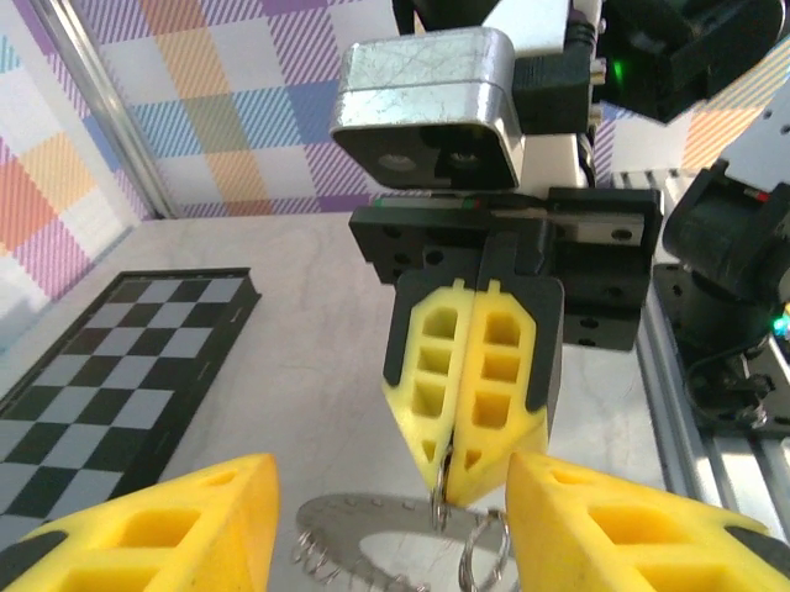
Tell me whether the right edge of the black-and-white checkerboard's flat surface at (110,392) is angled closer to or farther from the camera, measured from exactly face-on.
closer
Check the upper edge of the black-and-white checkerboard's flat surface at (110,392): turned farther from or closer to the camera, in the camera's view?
farther
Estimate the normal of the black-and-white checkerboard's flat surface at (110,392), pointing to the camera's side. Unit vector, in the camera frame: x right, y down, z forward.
(-0.15, -0.76, -0.63)
